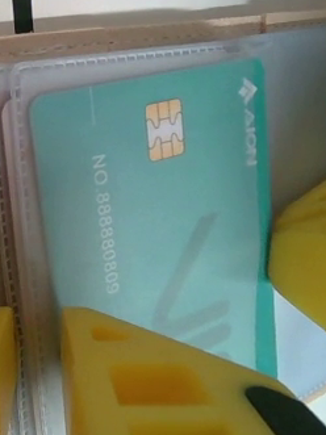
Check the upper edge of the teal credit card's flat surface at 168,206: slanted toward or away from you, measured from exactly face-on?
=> Toward
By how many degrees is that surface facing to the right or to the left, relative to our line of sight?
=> Right by 40 deg
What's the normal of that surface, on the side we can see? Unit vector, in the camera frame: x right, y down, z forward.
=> x=0.63, y=0.22, z=-0.75
